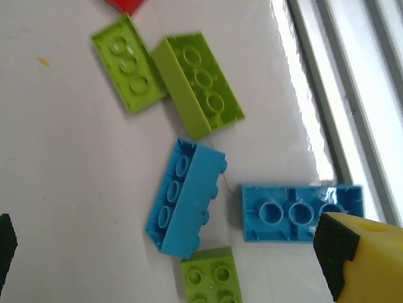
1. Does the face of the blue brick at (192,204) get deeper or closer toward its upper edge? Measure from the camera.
closer
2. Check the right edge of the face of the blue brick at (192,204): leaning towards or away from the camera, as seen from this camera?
away
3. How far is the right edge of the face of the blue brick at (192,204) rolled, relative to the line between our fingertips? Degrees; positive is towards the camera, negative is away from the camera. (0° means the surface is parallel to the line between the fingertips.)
-20
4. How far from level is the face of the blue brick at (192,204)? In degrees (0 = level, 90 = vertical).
32 degrees
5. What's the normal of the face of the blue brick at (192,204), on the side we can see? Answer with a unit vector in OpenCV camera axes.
[0.47, 0.16, -0.87]
